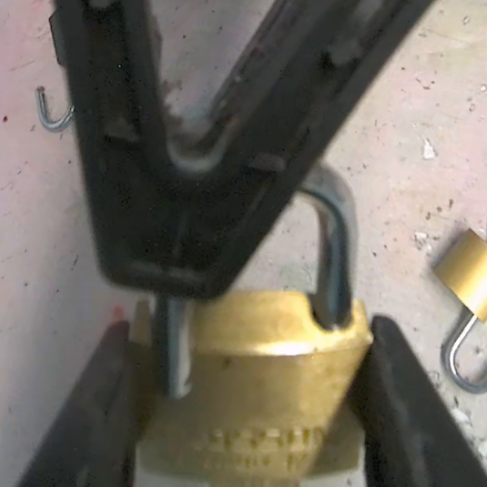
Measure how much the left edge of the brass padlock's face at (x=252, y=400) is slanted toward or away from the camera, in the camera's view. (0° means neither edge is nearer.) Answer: away by 1°
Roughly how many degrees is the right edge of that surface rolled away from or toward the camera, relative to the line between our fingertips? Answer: toward by 2°
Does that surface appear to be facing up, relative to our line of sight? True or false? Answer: false
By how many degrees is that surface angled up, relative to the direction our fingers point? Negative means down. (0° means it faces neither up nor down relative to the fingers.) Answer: 23
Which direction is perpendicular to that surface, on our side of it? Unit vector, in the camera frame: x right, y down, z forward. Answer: (-0.03, 0.42, -0.91)
